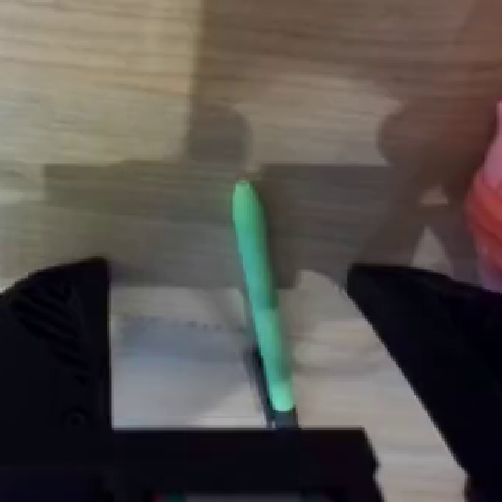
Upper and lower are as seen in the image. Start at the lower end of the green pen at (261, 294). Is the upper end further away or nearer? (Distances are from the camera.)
nearer

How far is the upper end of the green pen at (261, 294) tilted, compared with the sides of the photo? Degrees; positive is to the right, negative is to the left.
-10

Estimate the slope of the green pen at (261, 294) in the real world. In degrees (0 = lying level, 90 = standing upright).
1°

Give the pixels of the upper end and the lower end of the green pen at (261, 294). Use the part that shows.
(241, 180) and (283, 415)

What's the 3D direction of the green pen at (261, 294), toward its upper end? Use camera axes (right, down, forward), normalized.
[-0.14, -0.79, -0.60]

